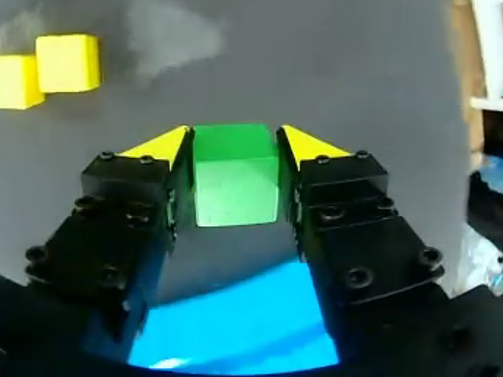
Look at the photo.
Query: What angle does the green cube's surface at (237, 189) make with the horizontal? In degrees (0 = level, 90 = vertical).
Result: 7 degrees
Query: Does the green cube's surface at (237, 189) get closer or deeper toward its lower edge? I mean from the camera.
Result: deeper
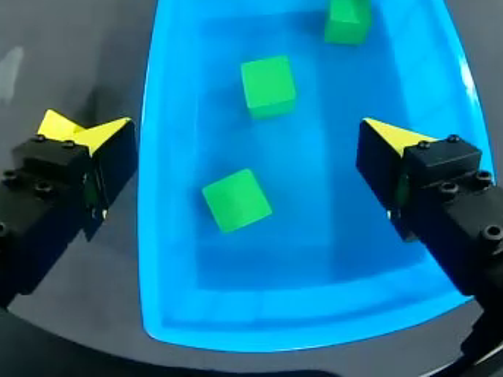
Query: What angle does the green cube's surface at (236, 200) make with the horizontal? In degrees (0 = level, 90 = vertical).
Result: 2 degrees
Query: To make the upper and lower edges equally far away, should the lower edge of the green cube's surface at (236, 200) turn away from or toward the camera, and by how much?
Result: 0 degrees
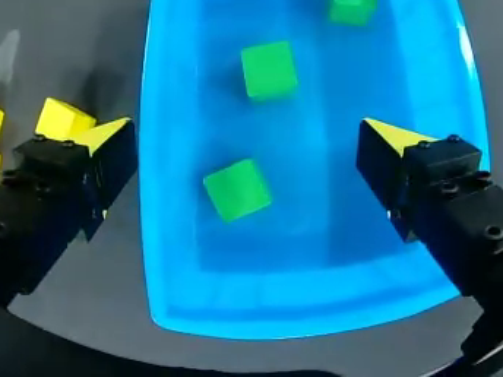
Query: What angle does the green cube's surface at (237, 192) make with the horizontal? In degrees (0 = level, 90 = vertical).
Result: 2 degrees
